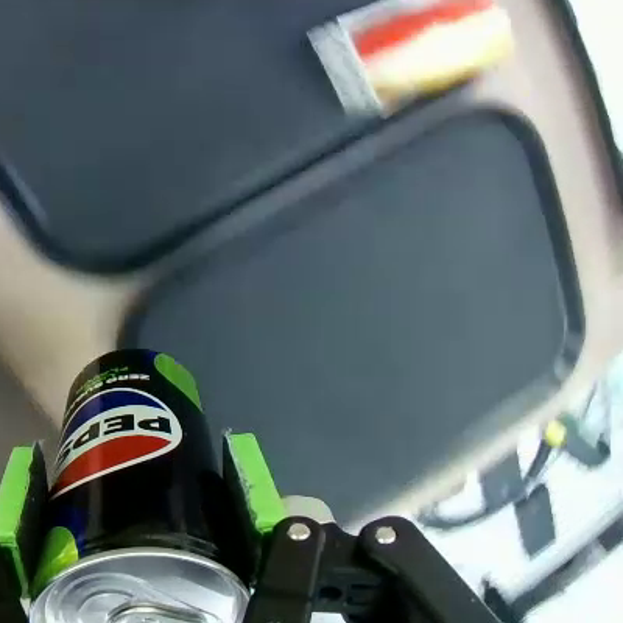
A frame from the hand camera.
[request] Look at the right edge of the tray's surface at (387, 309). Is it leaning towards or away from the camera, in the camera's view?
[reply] away
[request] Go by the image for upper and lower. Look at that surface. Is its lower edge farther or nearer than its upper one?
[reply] farther
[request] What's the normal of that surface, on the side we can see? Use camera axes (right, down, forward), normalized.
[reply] [0.31, 0.35, -0.88]
